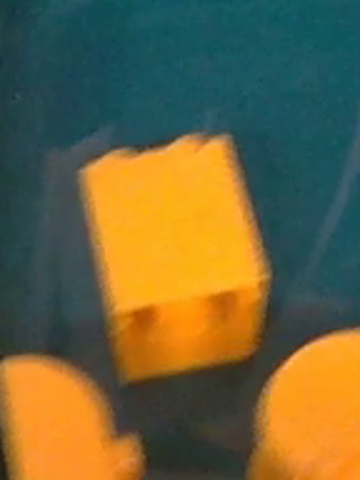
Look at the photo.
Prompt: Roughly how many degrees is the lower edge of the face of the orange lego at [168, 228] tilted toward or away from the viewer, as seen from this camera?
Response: 36° toward the viewer

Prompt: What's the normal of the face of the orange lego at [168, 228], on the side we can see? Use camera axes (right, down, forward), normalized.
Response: (-0.01, -0.58, -0.82)

